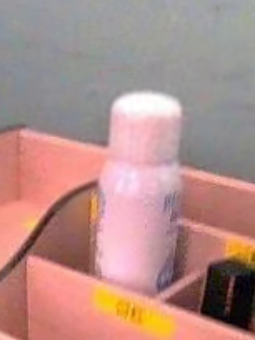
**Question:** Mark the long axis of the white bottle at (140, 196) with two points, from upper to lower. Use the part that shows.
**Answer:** (144, 92) and (135, 293)

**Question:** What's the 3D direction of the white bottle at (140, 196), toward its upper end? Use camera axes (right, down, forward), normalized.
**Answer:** x=0.03, y=-0.97, z=-0.22

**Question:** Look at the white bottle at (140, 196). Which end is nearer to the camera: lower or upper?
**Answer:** the upper end

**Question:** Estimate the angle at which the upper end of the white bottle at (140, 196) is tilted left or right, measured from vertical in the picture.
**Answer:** 3 degrees right

